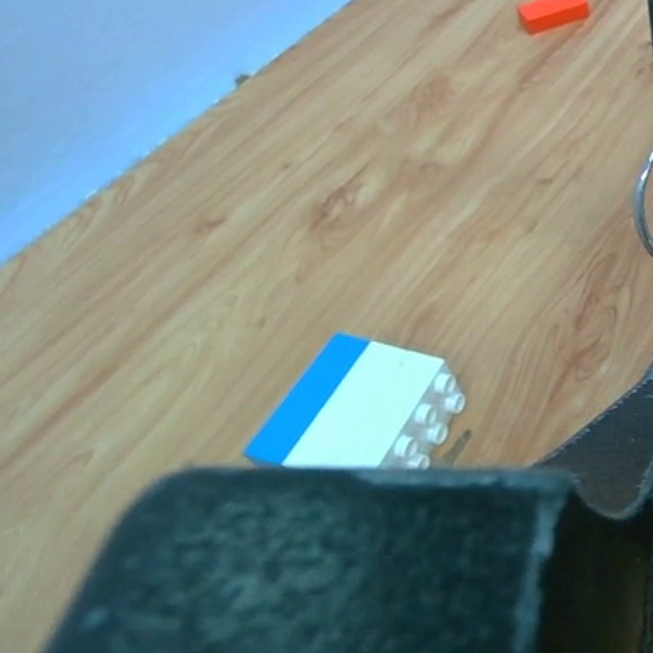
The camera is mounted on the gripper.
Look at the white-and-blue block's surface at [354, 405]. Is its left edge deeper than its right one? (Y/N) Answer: Y
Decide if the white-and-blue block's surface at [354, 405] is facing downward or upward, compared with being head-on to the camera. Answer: up
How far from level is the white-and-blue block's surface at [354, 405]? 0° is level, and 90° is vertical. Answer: 0°
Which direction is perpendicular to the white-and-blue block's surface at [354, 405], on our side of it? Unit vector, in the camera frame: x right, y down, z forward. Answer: [-0.38, -0.60, -0.71]
